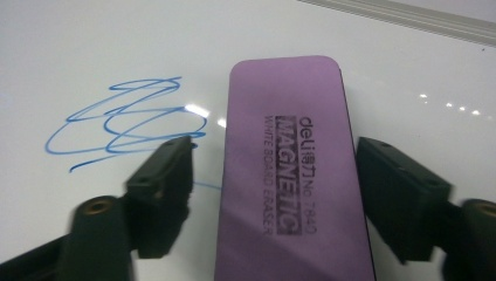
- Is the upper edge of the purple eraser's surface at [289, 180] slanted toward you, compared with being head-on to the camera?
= nope
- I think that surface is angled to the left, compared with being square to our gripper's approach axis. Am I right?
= yep
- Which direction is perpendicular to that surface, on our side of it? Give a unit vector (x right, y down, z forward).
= (-0.10, -0.38, -0.92)
